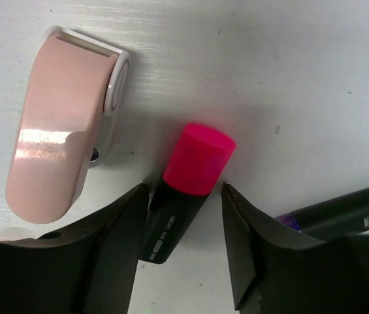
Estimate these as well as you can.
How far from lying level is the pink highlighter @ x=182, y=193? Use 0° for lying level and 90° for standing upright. 2°.
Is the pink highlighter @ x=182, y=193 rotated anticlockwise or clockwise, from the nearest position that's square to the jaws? Clockwise.
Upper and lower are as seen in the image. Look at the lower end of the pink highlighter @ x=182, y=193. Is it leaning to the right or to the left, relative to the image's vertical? Left.
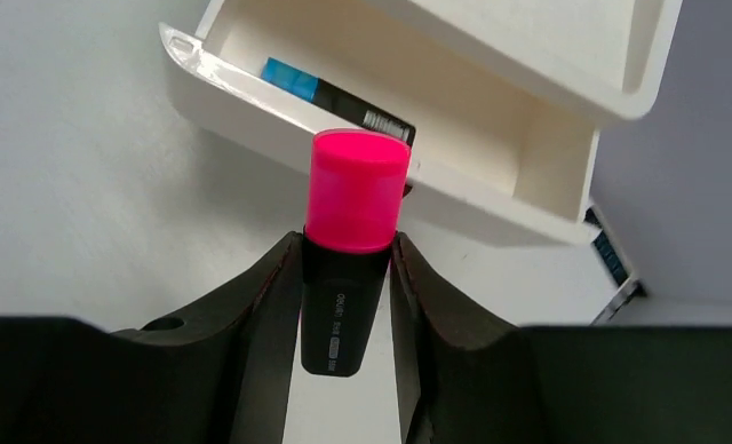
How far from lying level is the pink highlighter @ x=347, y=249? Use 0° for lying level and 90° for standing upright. 40°.
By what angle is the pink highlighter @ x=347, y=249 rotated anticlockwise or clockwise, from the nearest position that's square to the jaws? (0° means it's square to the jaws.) Clockwise by 7°.
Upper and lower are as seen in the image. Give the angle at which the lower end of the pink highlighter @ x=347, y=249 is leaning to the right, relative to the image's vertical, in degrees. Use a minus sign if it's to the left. -8
